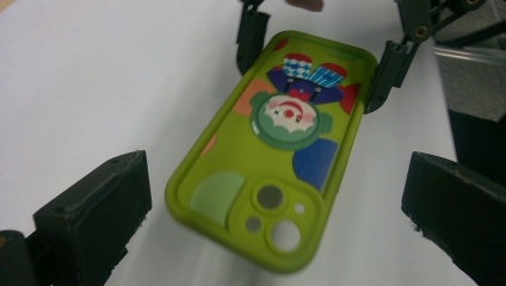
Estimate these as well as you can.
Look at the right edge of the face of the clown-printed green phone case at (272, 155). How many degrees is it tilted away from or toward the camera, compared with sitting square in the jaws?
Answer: 1° toward.
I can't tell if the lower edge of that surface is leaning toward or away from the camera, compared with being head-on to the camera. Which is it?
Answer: Toward.
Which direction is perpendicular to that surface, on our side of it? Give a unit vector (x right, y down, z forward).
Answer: (-0.02, -0.51, -0.86)
